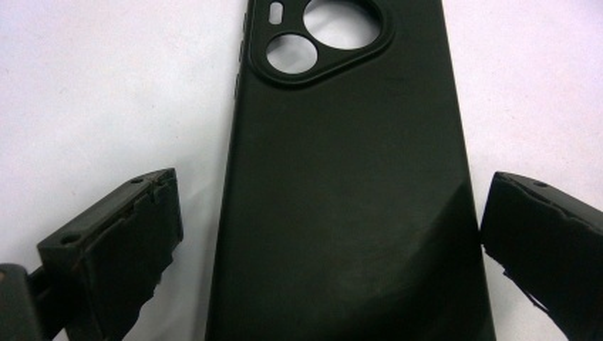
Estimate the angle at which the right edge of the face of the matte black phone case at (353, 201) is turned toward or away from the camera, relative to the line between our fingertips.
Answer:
Away by 5°
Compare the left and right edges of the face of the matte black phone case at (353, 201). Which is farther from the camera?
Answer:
Right
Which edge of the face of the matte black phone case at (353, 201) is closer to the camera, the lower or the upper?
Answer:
Lower
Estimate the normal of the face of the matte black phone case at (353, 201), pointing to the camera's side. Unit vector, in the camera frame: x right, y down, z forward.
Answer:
[0.09, -0.30, -0.95]
